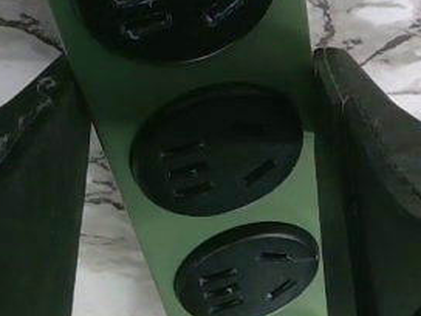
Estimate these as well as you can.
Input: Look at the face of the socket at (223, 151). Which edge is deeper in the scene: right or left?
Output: the right edge
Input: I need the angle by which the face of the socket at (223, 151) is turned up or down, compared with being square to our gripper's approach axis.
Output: 18 deg up
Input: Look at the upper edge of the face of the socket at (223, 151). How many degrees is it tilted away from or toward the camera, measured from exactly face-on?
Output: 46 deg toward the camera
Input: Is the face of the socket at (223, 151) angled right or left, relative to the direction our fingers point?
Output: right
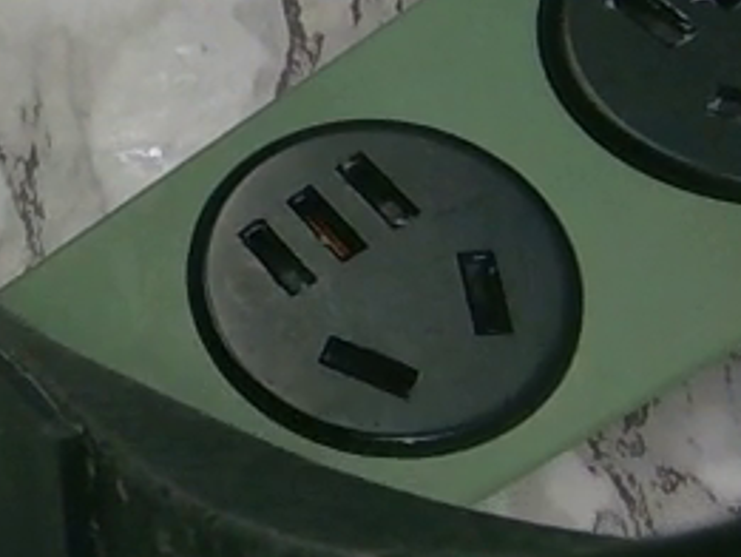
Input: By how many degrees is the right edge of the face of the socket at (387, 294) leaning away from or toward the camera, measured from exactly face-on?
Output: 5 deg away from the camera
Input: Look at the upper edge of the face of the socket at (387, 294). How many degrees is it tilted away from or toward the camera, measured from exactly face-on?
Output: 12 deg away from the camera
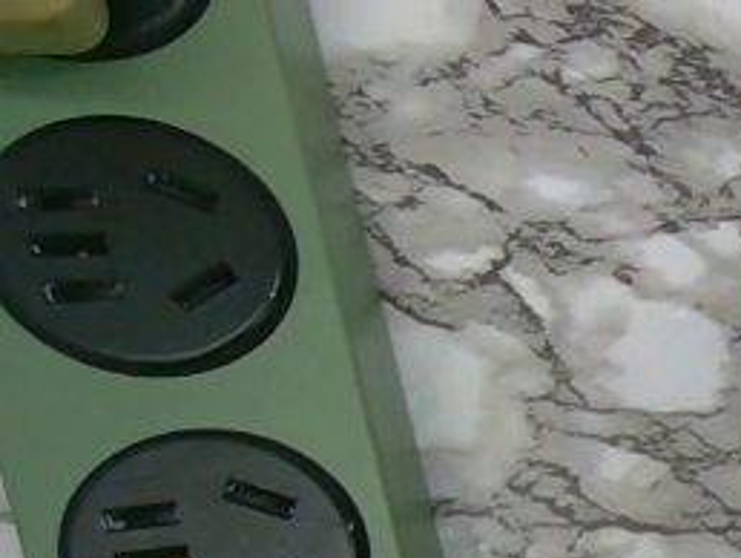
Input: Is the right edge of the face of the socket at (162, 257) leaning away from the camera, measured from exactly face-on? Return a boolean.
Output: false
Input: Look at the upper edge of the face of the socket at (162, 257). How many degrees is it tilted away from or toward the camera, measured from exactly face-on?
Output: 17 deg away from the camera
